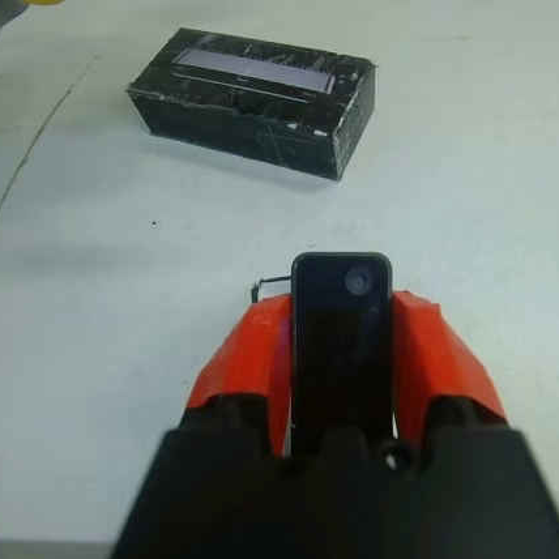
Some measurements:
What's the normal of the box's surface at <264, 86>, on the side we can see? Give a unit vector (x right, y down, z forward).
[-0.20, -0.50, -0.84]
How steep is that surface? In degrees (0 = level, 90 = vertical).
1 degree
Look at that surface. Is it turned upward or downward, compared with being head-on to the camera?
up
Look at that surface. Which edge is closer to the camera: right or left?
right
